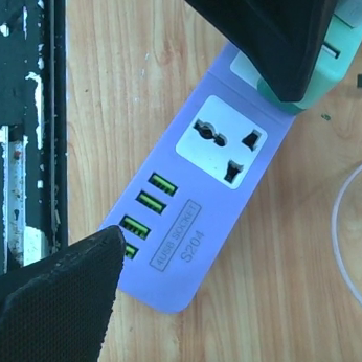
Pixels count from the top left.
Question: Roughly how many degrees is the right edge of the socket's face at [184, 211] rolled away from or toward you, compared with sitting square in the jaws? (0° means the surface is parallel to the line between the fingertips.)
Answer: Away by 19°

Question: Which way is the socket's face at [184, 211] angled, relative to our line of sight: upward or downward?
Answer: Up

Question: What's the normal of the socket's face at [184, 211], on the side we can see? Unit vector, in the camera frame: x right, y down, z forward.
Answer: [0.13, -0.21, -0.97]

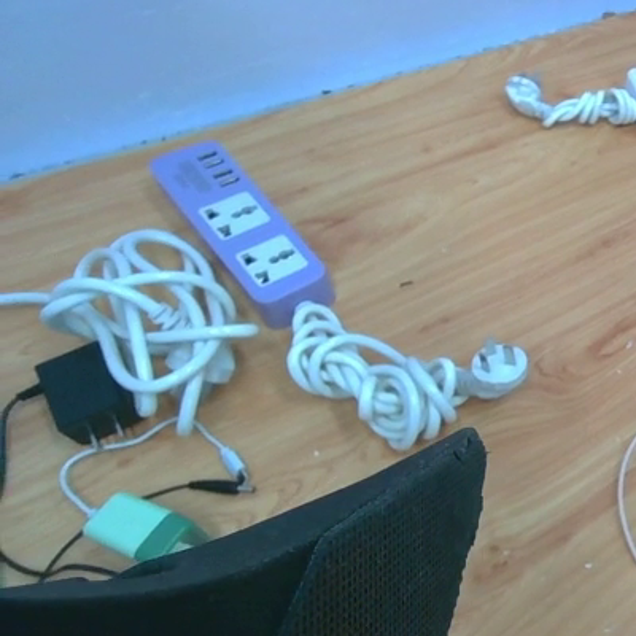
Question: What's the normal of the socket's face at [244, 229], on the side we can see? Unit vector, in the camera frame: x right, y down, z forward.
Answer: [-0.23, -0.57, -0.79]

